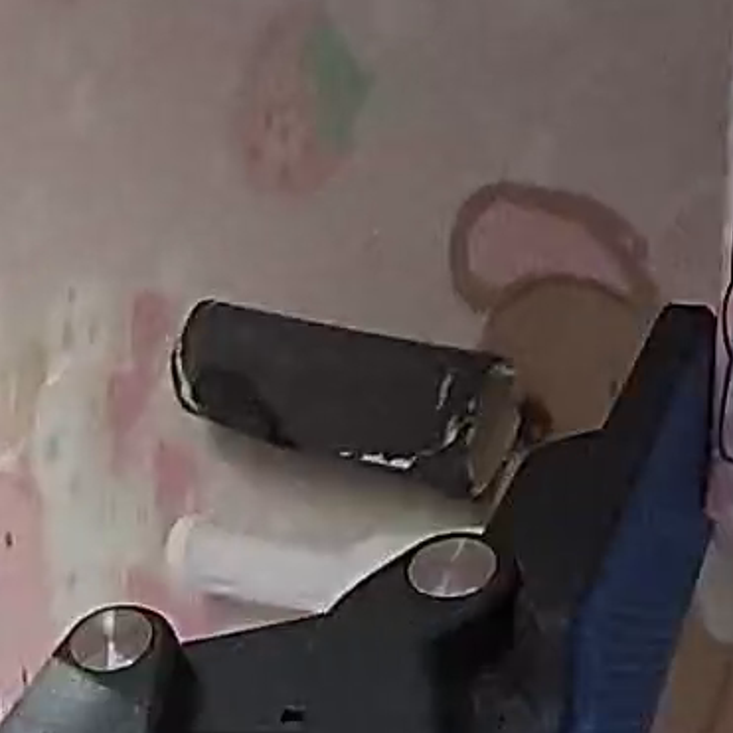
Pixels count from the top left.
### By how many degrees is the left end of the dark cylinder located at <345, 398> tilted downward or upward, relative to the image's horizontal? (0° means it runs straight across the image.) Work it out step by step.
Ends: left <171, 352>; right <522, 437>
Result: Upward by 13°.

